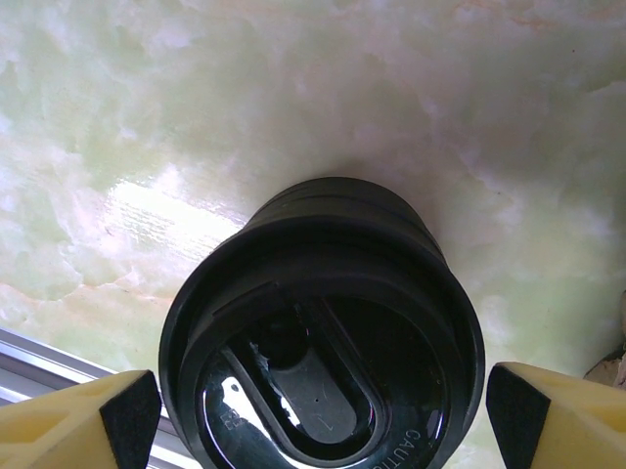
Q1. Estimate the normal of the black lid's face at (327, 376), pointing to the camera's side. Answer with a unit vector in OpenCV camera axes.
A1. x=0.03, y=0.28, z=-0.96

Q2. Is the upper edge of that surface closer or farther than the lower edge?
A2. Closer

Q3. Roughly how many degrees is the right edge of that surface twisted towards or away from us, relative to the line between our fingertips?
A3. 2° away

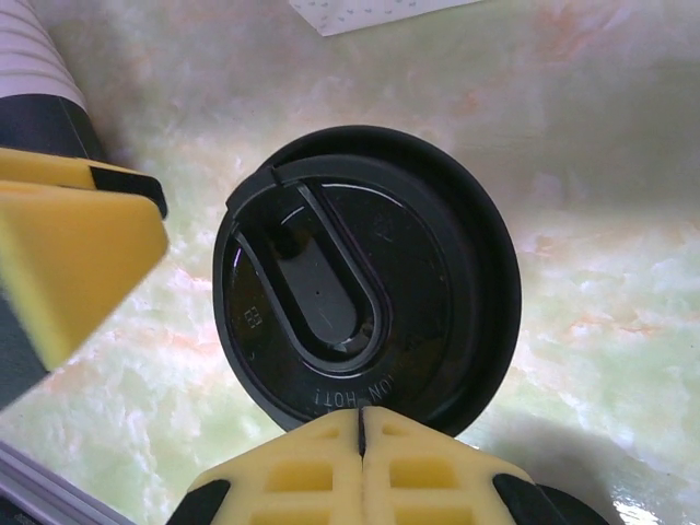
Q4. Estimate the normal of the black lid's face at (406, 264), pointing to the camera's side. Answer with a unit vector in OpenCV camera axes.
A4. x=-0.36, y=0.12, z=-0.93

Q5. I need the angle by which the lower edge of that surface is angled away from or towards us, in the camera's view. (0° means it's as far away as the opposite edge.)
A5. 7° away

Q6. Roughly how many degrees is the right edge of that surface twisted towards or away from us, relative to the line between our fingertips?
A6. 20° towards

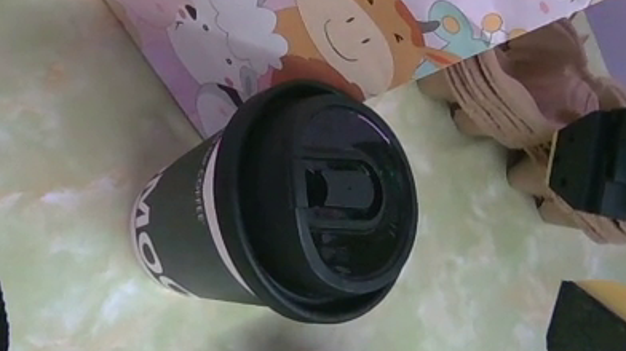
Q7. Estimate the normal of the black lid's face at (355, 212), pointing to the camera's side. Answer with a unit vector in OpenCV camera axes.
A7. x=0.67, y=-0.18, z=-0.72

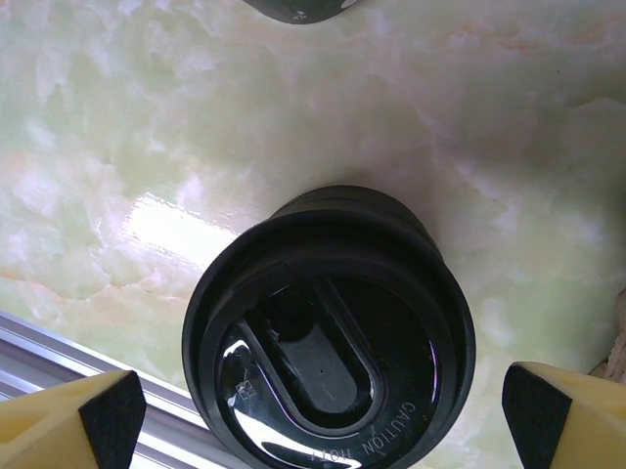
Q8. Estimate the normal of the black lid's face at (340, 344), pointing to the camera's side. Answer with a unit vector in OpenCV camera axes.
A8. x=-0.03, y=0.19, z=-0.98

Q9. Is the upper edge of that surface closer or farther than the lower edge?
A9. Closer

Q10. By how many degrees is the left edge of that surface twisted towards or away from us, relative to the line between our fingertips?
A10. 1° away

